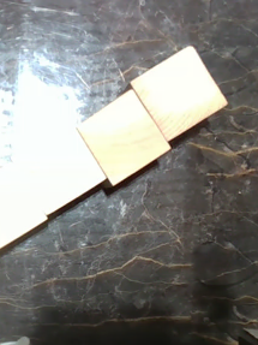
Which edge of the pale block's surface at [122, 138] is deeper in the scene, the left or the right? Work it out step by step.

Normal (right, down, forward): (0.15, -0.07, -0.99)
Result: The right edge.

